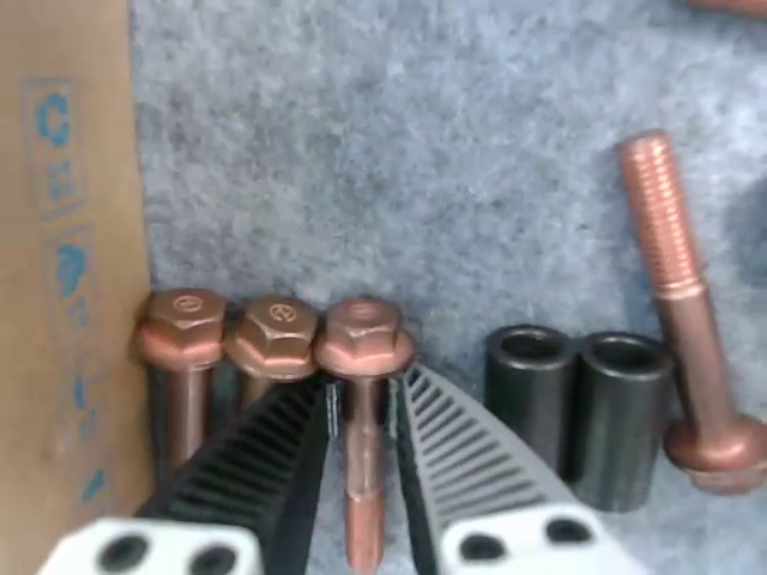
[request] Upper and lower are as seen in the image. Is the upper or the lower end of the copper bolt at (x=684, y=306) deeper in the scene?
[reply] The lower end.
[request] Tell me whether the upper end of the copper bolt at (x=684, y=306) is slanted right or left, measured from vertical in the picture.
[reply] Left.
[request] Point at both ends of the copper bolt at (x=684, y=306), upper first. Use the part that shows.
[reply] (x=642, y=134) and (x=728, y=493)
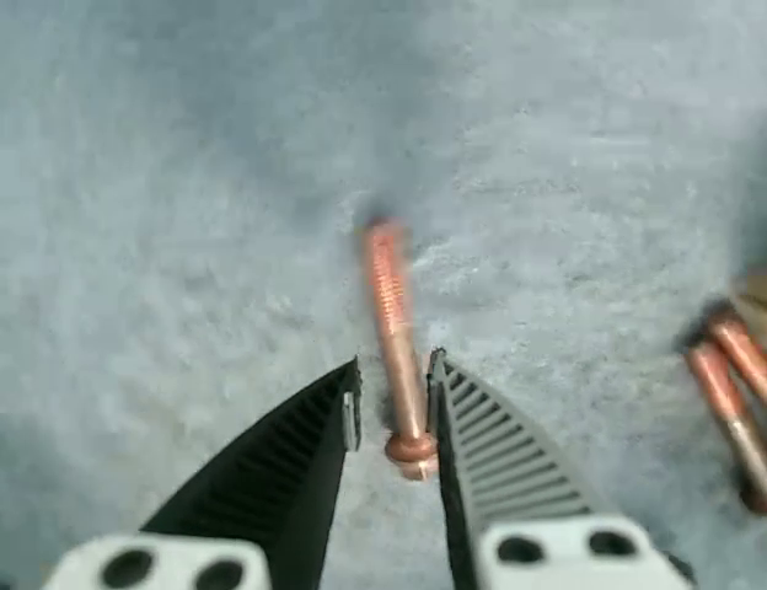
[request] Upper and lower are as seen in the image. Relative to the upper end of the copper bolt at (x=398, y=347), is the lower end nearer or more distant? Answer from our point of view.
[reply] More distant.
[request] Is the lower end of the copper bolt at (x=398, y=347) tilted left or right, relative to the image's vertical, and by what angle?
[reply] 9 deg right.
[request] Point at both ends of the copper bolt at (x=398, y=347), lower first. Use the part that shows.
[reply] (x=420, y=479) and (x=377, y=221)
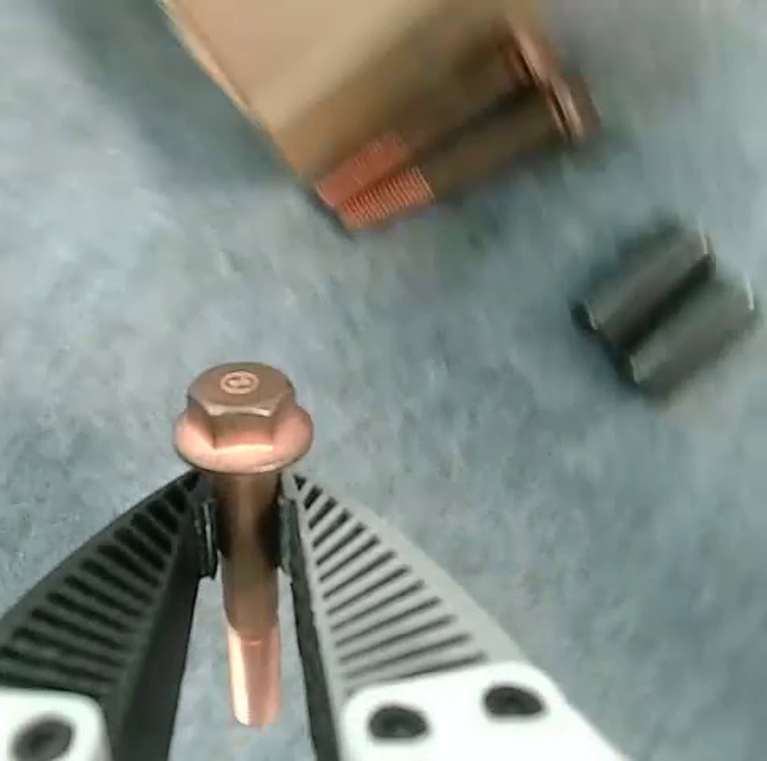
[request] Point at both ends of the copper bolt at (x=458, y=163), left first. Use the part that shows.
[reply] (x=343, y=224) and (x=589, y=95)
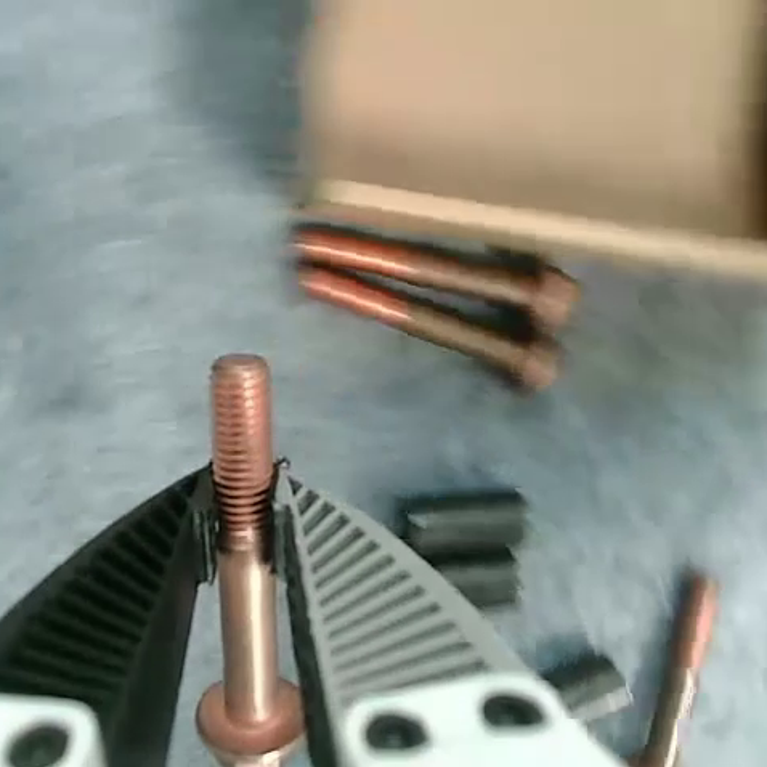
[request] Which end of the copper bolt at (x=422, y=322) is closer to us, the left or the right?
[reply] The left end.
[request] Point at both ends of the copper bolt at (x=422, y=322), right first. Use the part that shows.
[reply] (x=557, y=372) and (x=297, y=275)
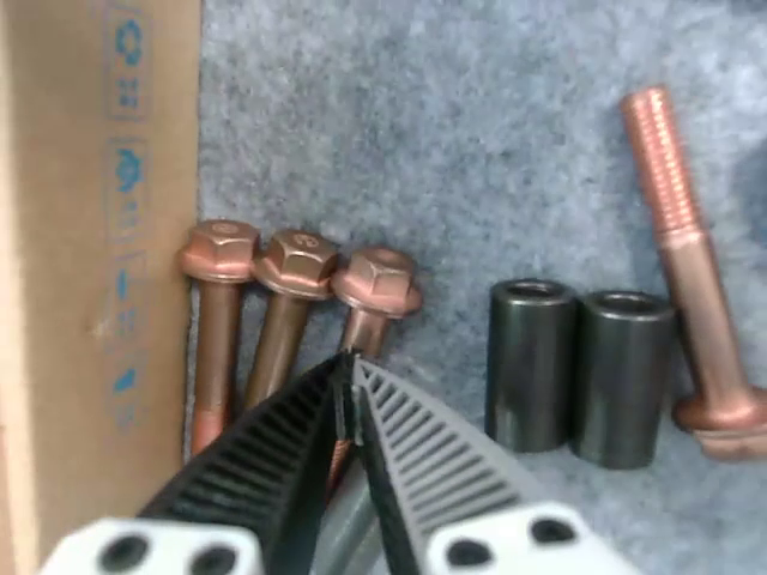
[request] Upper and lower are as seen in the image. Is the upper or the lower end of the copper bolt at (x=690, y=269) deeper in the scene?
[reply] The lower end.
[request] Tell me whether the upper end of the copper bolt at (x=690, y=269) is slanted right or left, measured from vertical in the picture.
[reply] Left.
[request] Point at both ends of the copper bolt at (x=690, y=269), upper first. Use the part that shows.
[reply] (x=643, y=90) and (x=739, y=459)
